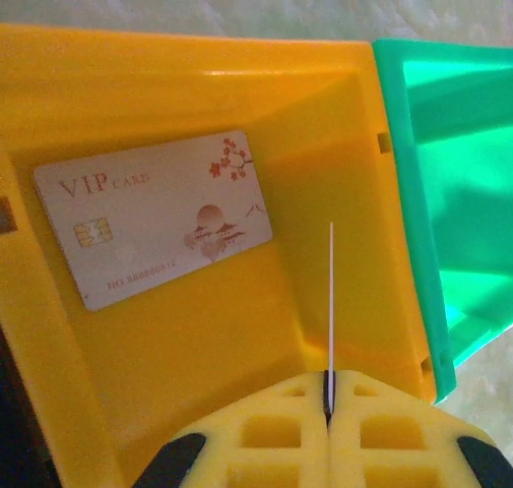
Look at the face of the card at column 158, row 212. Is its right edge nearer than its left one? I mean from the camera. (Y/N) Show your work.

Normal (right, down, forward): x=0.50, y=0.03, z=-0.86
Result: N

